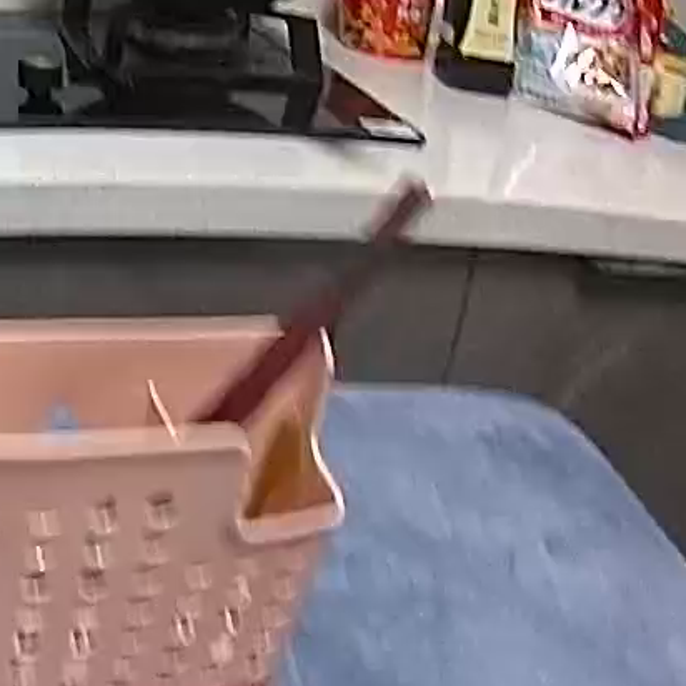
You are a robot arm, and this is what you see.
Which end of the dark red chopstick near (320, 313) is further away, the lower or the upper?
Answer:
the lower end
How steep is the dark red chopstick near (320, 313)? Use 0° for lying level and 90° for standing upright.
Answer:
61 deg
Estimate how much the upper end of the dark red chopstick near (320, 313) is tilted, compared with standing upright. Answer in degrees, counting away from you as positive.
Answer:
5
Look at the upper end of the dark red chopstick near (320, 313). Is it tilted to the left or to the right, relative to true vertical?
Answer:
to the right
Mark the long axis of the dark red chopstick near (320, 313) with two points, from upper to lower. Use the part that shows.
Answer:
(428, 188) and (206, 434)
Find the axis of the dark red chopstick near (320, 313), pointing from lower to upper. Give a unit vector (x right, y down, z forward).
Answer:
x=0.67, y=-0.67, z=-0.31
